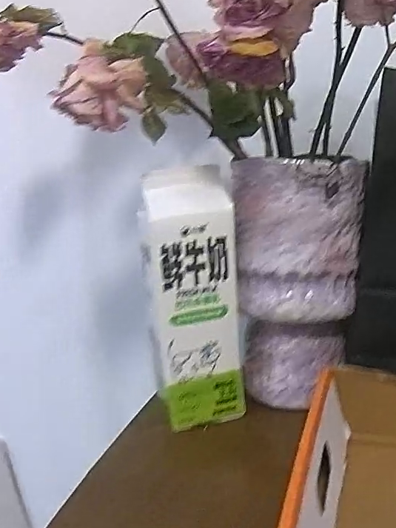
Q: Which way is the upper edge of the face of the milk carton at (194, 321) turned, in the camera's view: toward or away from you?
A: Toward
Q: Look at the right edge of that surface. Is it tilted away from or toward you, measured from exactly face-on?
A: Away
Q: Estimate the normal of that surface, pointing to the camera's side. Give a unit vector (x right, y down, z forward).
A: [0.25, 0.18, -0.95]
